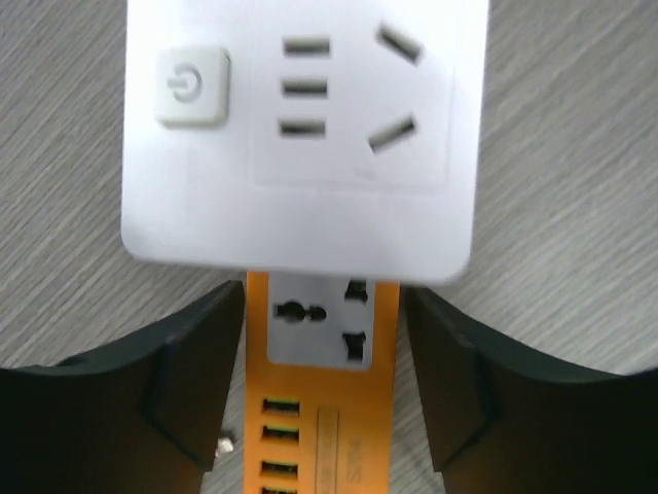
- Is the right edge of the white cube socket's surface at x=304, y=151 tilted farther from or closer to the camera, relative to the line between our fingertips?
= Closer
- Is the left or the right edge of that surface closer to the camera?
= Right
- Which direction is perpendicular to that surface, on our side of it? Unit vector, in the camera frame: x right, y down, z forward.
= [-0.16, 0.07, -0.99]
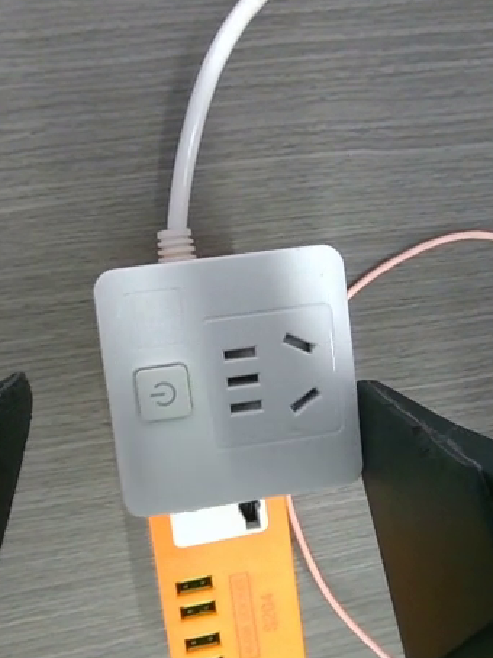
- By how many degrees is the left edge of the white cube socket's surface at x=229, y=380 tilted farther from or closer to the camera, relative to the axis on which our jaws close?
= 6° closer
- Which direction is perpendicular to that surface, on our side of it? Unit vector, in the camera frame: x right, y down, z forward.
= [0.18, 0.07, -0.98]
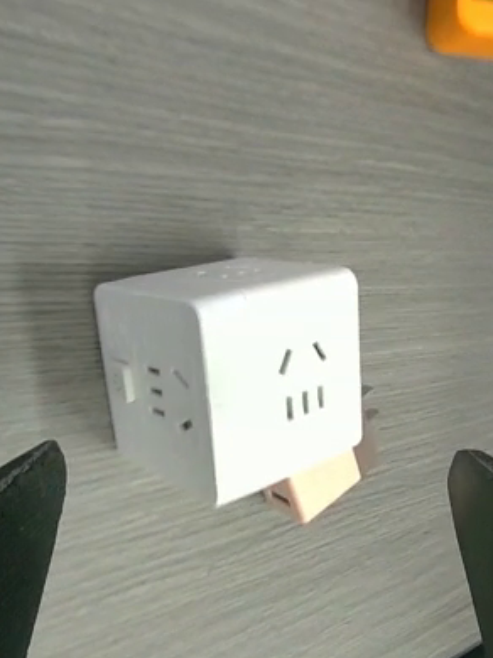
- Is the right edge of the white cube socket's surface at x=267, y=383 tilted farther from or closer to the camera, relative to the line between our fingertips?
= Farther
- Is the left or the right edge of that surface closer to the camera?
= Left
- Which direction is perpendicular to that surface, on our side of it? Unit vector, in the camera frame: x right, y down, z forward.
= [0.63, 0.12, -0.77]
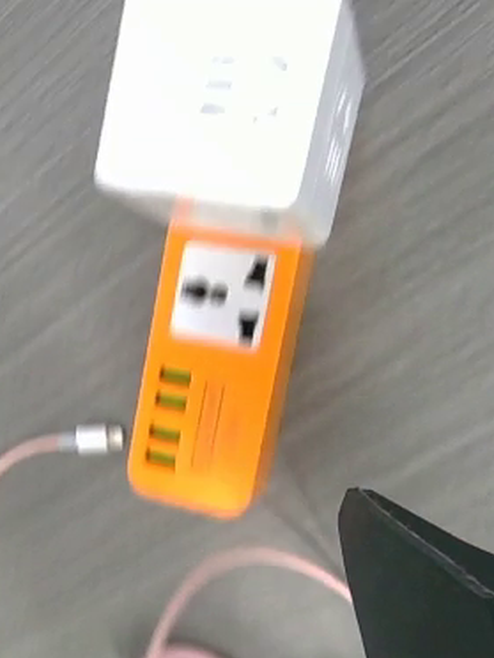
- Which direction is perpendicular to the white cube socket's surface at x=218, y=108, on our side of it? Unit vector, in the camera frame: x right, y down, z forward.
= [-0.21, 0.01, -0.98]
